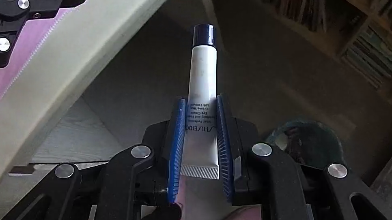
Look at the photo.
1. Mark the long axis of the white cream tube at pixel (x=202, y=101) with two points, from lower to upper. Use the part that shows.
(x=200, y=178) and (x=204, y=24)
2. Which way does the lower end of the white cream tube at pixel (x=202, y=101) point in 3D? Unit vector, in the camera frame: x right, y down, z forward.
(-0.03, 1.00, -0.08)
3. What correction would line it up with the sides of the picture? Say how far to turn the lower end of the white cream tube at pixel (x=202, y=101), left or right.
Turn it right by 2°.
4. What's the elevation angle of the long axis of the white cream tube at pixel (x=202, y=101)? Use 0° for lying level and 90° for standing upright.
1°.
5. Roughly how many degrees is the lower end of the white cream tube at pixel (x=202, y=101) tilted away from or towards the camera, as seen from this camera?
Towards by 7°.
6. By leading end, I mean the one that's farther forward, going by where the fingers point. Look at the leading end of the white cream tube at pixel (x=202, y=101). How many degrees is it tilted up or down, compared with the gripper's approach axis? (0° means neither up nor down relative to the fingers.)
Up by 55°.
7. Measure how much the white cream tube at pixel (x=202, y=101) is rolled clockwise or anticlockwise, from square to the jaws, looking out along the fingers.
Clockwise by 2°.
